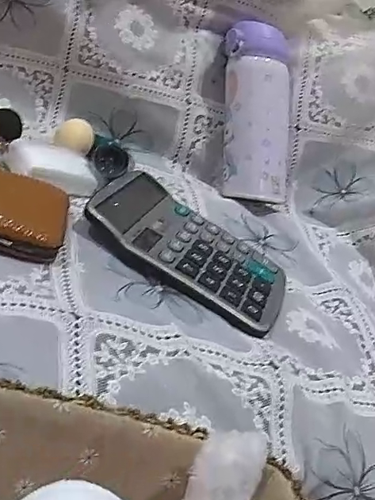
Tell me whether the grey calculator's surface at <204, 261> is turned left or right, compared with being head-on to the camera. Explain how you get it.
Normal (right, down, forward): [0.46, -0.77, -0.45]
Result: Right
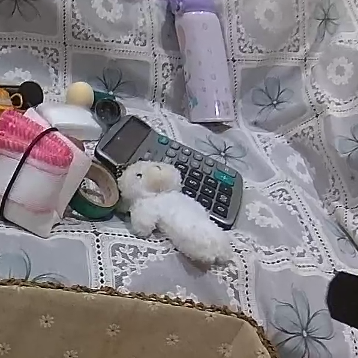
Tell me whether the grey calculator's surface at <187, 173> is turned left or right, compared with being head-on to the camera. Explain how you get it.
Normal (right, down, forward): [0.37, -0.80, -0.47]
Result: Right
